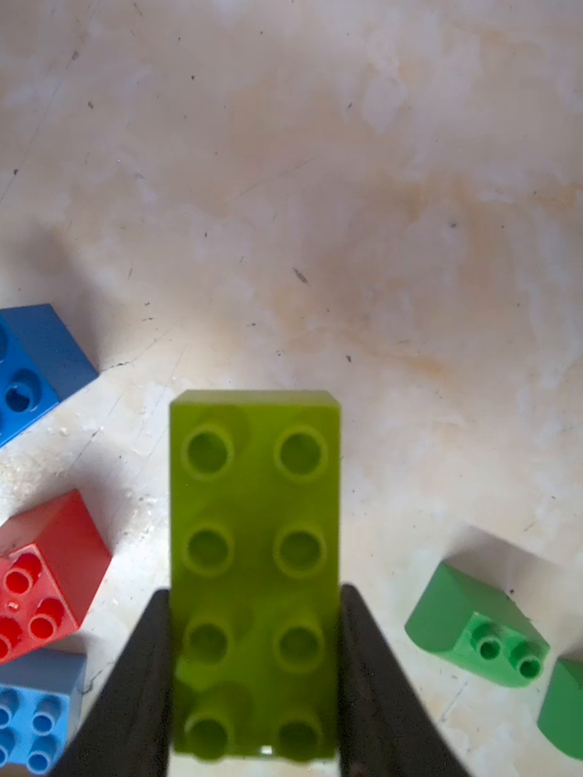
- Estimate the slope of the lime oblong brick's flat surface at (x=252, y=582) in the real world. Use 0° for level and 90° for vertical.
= 6 degrees.
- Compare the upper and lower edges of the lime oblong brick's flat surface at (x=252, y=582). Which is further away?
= Lower.
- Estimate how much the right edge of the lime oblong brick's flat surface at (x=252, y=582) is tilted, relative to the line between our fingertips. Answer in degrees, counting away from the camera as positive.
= -2
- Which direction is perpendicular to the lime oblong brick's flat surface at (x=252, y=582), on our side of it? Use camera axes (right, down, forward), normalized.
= x=0.08, y=0.11, z=-0.99
